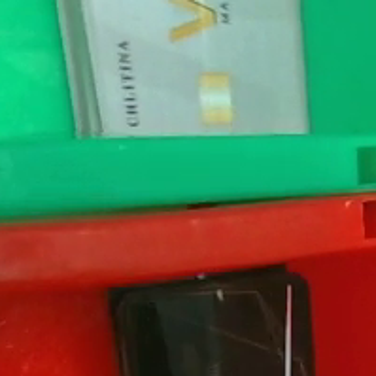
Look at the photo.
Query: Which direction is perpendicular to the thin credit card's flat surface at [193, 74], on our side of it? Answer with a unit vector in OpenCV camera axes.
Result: x=0.36, y=-0.08, z=-0.93
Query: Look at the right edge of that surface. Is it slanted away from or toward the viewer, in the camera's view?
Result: Away
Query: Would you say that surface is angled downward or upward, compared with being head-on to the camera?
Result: Up
